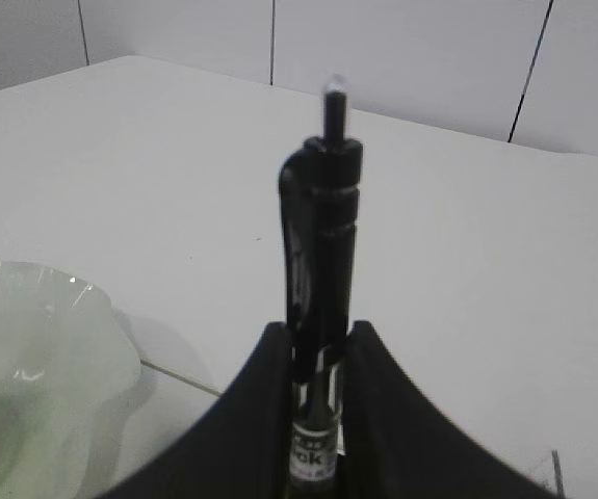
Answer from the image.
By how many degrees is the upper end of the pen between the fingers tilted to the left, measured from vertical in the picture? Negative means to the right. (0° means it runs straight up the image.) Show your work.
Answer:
Ends: upper (328, 77); lower (309, 493)
Result: -3
